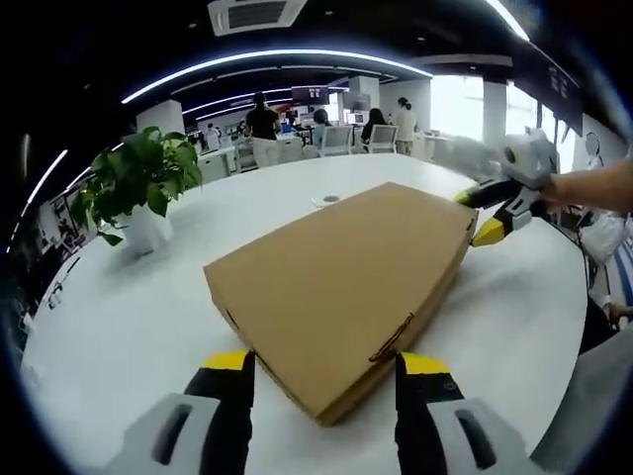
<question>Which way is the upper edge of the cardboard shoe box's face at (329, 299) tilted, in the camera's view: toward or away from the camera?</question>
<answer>Away from the camera</answer>
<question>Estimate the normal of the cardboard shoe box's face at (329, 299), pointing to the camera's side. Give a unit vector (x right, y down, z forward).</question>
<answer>x=-0.08, y=-0.84, z=-0.54</answer>
